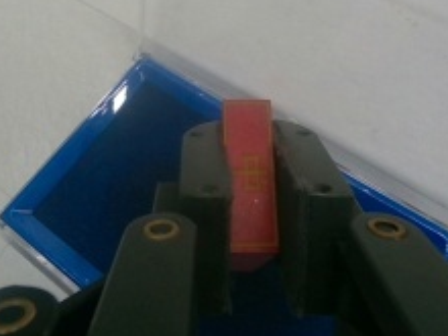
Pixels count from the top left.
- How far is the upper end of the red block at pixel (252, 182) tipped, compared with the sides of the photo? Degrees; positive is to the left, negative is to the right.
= 4
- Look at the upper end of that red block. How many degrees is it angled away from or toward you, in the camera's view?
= away from me by 20 deg
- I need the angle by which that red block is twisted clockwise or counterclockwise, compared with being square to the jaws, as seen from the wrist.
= counterclockwise by 2 deg
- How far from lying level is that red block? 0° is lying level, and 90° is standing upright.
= 0 deg
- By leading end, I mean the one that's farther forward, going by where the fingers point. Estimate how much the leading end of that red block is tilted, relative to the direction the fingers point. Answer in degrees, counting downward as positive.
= -47
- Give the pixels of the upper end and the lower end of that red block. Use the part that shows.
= (247, 99) and (258, 269)
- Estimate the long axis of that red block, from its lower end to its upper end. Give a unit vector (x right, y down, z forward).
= [-0.03, -0.93, 0.36]
